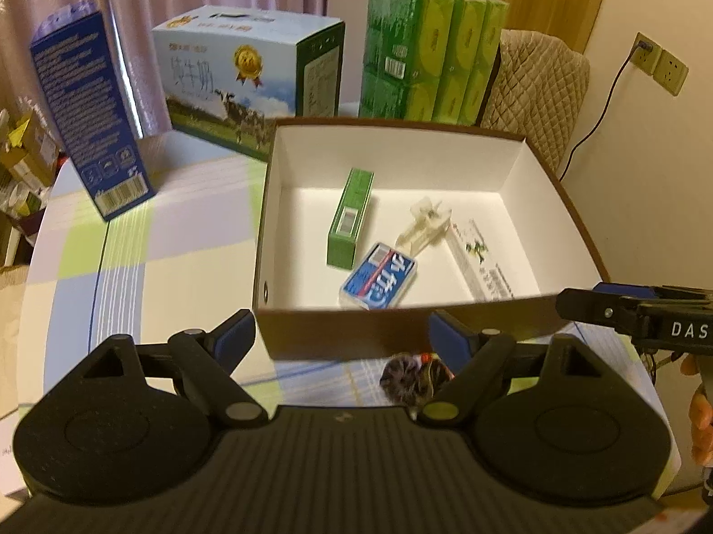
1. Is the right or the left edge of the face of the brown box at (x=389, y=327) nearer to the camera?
Left.
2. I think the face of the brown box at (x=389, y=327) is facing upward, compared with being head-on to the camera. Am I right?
No.
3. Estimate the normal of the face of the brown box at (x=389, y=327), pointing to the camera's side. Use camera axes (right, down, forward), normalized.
(0.08, 0.85, -0.52)
